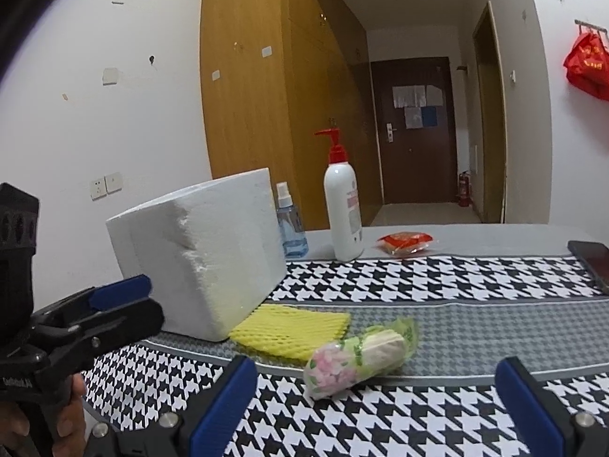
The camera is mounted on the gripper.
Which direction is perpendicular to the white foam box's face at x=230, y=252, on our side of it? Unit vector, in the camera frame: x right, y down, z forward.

x=0.89, y=-0.04, z=-0.45

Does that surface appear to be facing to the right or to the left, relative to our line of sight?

To the right.

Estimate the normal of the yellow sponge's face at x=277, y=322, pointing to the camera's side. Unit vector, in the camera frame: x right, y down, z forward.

x=-0.09, y=-0.97, z=-0.22

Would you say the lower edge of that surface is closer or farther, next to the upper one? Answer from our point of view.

Closer.

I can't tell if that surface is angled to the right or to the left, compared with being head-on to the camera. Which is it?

To the left.

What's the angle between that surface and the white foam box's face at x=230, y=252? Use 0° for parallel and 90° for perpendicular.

86°.

